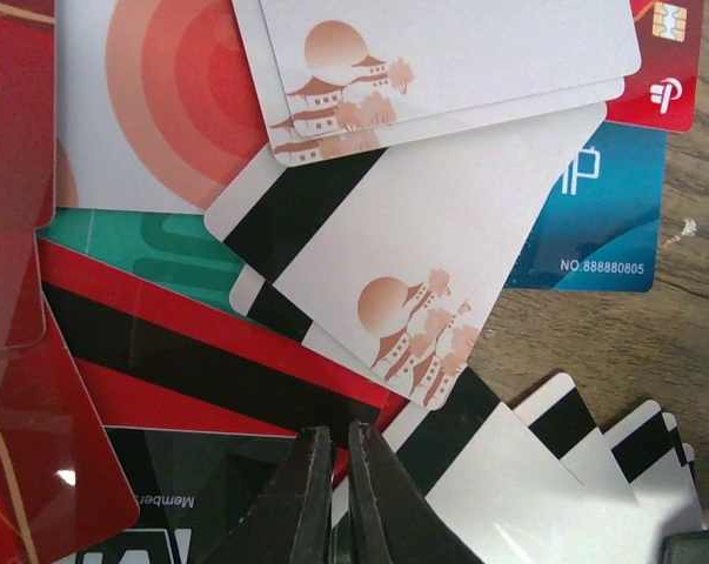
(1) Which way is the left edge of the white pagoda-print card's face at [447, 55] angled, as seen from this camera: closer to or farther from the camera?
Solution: Closer
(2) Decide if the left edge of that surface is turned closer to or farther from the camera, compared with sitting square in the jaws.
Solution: Closer
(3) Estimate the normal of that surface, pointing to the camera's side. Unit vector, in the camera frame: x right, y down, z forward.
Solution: (0.30, 0.05, -0.95)
